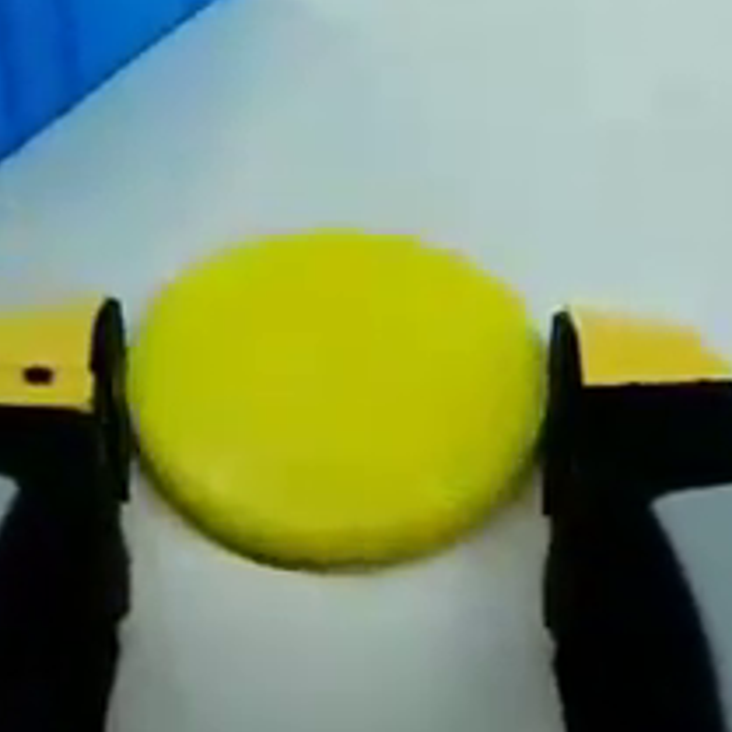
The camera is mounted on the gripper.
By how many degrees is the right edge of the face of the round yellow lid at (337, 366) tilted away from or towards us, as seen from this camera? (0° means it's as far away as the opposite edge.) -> away from us by 4 degrees
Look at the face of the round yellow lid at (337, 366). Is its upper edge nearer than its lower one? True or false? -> false
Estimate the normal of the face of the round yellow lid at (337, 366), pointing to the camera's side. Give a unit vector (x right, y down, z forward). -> x=0.08, y=-0.59, z=-0.81
